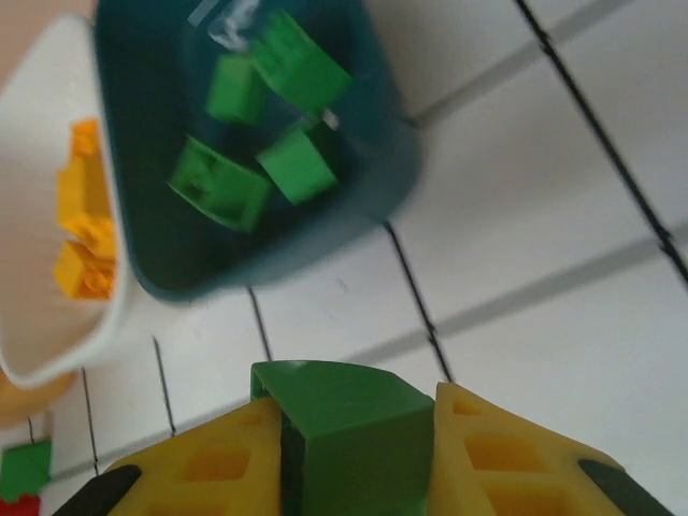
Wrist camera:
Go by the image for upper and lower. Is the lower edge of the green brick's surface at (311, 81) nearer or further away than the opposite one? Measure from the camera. further away
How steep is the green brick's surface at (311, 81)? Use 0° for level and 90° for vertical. 89°
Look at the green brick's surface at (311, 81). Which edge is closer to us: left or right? left
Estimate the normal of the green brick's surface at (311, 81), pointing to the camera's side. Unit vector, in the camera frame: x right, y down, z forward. (0.49, 0.77, -0.41)
